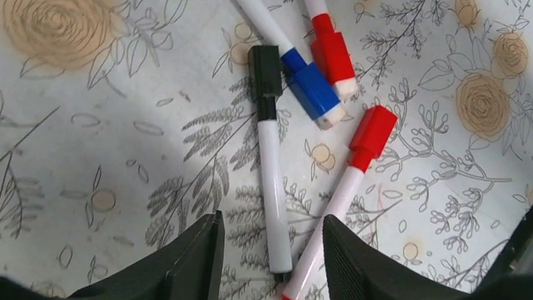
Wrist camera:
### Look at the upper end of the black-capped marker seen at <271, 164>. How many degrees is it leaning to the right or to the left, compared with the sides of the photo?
5 degrees to the left

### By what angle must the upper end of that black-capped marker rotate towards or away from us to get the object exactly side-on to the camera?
Turn it 2 degrees towards us

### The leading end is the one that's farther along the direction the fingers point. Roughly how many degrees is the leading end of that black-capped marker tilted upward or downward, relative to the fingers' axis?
40 degrees upward

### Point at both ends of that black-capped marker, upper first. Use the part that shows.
<260, 45> and <282, 282>

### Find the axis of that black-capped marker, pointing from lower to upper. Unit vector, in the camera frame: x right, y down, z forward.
x=-0.09, y=-0.99, z=0.06

